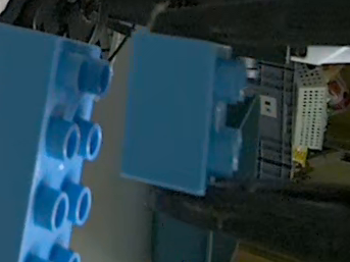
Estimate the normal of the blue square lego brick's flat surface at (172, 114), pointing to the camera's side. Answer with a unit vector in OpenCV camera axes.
[-0.17, 0.09, -0.98]
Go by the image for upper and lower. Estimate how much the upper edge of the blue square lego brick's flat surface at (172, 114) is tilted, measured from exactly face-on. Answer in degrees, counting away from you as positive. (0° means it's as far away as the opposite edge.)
-4
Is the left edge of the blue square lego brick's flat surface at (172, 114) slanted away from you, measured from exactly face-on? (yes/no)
Yes.
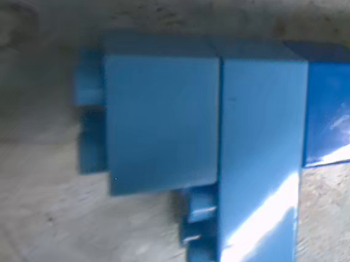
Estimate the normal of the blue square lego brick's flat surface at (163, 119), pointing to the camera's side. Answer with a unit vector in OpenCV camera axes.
[-0.04, 0.39, -0.92]
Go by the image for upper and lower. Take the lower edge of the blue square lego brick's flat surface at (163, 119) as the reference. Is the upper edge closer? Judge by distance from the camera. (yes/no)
Yes.
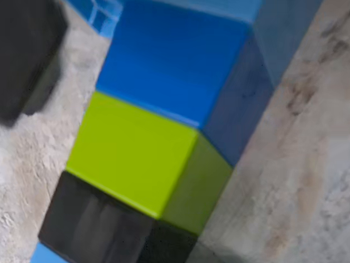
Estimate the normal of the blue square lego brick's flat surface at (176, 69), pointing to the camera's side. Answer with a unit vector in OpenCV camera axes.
[-0.30, -0.30, -0.90]
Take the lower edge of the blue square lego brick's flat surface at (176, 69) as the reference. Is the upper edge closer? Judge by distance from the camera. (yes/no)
No.
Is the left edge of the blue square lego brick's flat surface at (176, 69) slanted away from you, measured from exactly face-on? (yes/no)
Yes.
